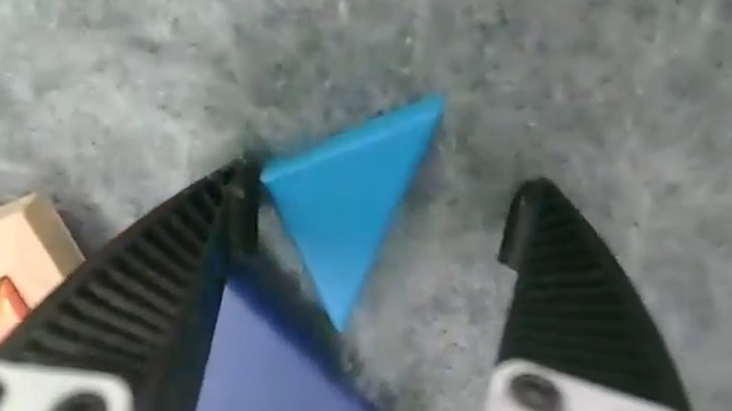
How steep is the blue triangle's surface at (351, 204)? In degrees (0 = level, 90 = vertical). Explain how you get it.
Normal (right, down, forward): x=0.03, y=0.43, z=-0.90
Up: x=0.05, y=0.45, z=-0.89
Result: 2°

